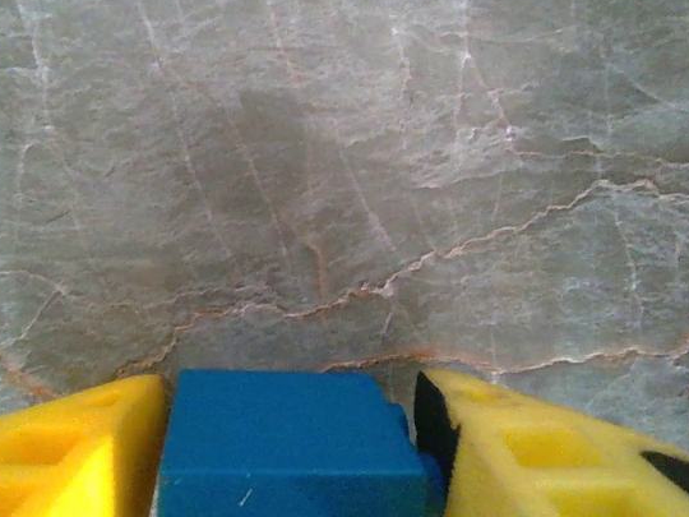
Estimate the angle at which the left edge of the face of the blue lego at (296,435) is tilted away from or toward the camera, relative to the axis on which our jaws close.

toward by 5°

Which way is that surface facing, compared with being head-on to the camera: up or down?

up

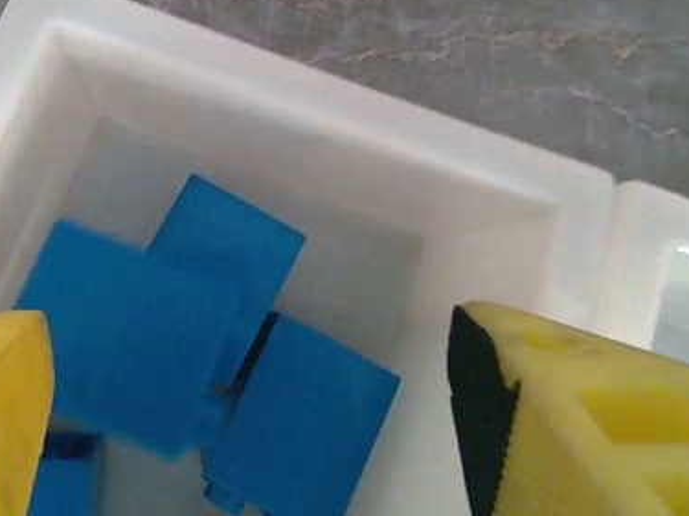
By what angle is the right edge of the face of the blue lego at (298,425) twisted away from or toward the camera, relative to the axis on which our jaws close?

away by 8°

